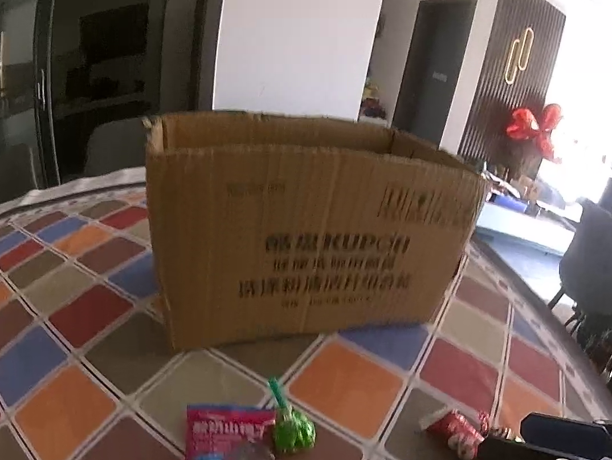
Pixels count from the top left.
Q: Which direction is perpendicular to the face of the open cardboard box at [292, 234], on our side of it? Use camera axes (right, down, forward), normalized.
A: (0.28, 0.48, -0.83)
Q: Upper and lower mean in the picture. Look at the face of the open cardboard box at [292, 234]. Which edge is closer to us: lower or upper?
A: The upper edge.
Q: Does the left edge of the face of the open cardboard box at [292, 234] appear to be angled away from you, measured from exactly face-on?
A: No.
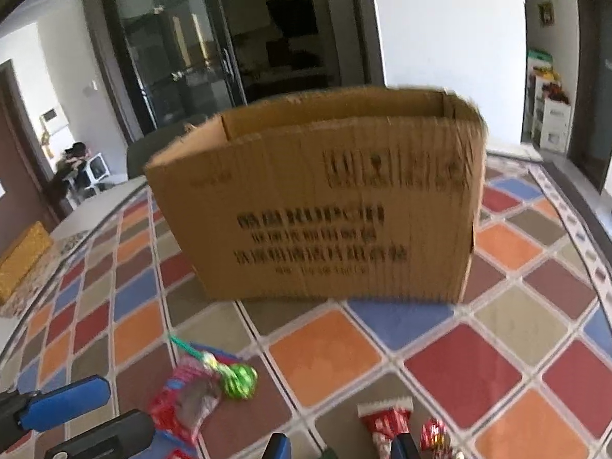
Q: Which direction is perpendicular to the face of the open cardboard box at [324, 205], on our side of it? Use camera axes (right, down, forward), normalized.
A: (-0.22, 0.58, -0.79)
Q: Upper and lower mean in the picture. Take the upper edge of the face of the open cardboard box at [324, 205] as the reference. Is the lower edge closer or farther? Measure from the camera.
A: Farther.
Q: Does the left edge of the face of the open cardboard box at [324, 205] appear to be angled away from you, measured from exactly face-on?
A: Yes.
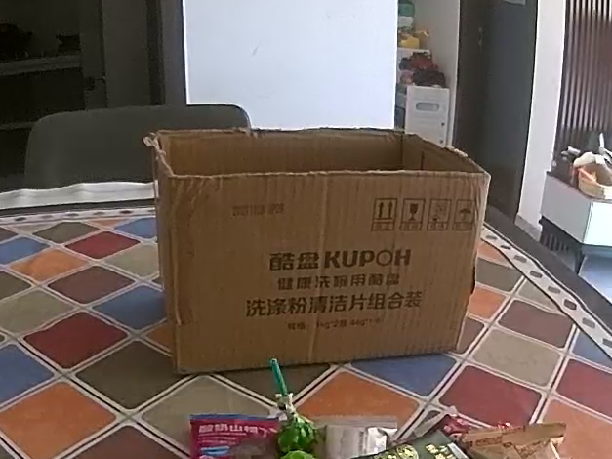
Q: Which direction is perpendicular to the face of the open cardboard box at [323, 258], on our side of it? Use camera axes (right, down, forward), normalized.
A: (0.26, 0.37, -0.89)
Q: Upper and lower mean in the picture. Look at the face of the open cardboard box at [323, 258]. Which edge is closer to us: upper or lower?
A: The upper edge.
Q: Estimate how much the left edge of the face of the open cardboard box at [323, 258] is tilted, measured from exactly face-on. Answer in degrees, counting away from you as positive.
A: -18
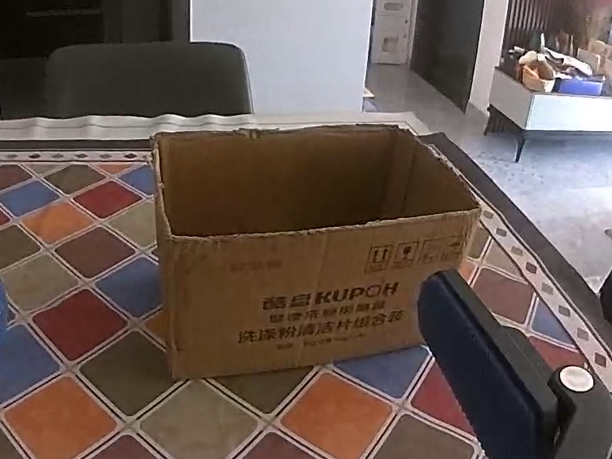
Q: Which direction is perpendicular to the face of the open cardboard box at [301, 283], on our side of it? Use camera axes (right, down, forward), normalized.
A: (0.27, 0.61, -0.75)
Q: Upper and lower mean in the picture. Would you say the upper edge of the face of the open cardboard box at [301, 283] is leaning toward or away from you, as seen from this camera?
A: Toward me.
